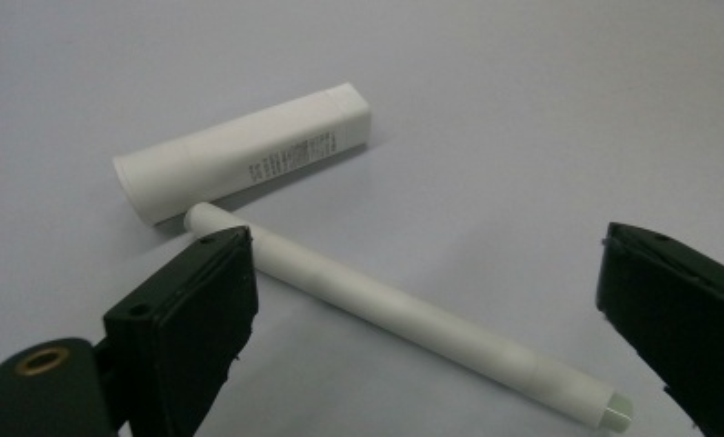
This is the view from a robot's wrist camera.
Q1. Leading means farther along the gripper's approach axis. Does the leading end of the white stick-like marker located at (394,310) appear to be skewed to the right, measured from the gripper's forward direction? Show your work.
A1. Ends: left (189,209); right (629,423)
Axis, right to left (right, down, forward): x=-0.89, y=-0.40, z=0.22
Fingers: x=0.06, y=-0.30, z=0.95
Result: No.

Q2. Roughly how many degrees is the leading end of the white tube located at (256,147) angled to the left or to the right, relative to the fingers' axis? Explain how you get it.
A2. Ends: right (369,108); left (126,193)
Axis, left to right (right, down, forward): x=0.84, y=-0.41, z=0.36
Fingers: x=0.06, y=-0.30, z=0.95
Result: Right by 58°.

